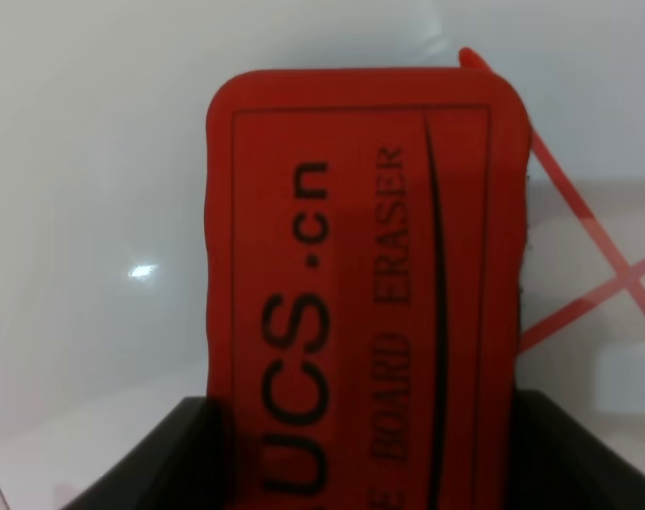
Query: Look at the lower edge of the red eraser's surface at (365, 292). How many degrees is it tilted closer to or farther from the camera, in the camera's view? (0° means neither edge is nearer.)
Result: 6° farther from the camera
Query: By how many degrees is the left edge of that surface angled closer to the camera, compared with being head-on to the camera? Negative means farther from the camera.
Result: -4
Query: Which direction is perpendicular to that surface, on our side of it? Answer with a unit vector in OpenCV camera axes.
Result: [-0.14, 0.05, -0.99]
